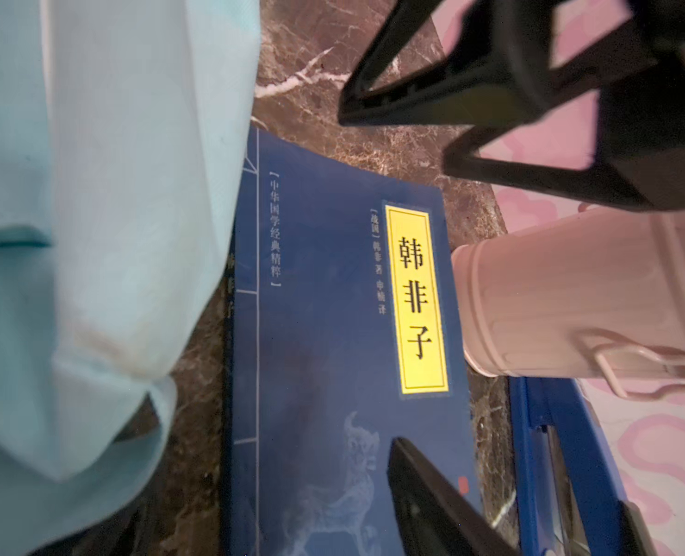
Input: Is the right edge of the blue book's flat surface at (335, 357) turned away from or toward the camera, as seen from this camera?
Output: Away
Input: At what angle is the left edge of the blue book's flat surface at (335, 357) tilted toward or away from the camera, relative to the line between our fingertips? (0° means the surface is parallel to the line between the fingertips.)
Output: 27° toward
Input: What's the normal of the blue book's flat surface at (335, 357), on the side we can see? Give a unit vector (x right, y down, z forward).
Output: [0.63, -0.23, -0.74]
